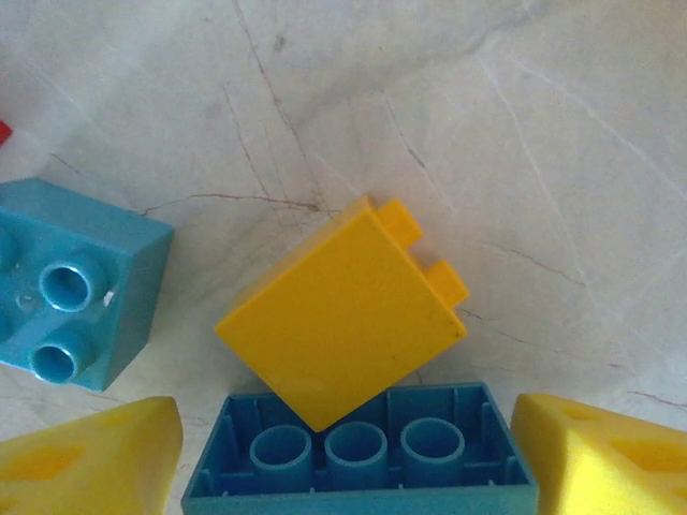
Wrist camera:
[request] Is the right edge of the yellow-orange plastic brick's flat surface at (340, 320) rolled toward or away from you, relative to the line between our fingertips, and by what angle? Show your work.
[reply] Normal (right, down, forward): [-0.02, 0.30, -0.95]
Line between the fingertips: [1.00, -0.01, 0.00]
Result: 1° toward
